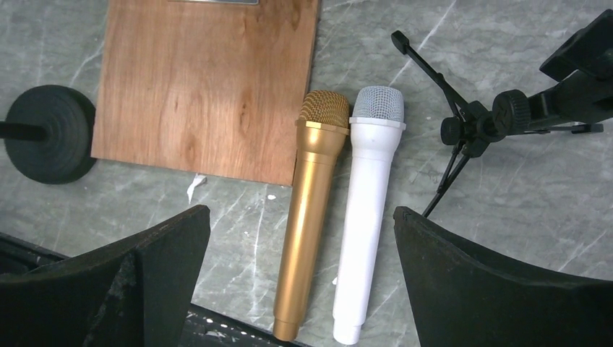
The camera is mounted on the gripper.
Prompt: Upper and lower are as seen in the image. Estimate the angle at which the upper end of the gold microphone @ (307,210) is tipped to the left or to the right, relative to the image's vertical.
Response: 10° right.

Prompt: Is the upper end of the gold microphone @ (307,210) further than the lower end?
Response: No.

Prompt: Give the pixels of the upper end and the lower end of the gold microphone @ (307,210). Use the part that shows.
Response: (329,91) and (283,340)

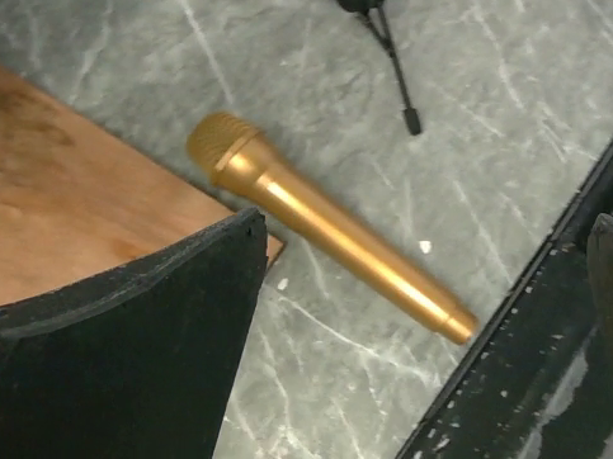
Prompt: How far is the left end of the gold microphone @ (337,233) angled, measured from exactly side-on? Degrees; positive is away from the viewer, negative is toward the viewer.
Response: -3

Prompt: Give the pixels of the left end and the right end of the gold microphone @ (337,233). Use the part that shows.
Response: (197,125) and (473,336)

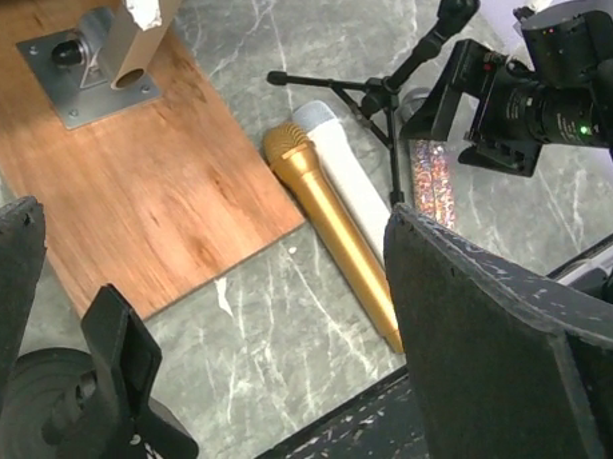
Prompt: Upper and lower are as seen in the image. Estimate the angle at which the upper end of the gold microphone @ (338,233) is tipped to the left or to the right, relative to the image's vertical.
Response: 30° left.

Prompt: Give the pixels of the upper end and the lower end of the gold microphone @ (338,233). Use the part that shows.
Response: (276,126) and (406,350)

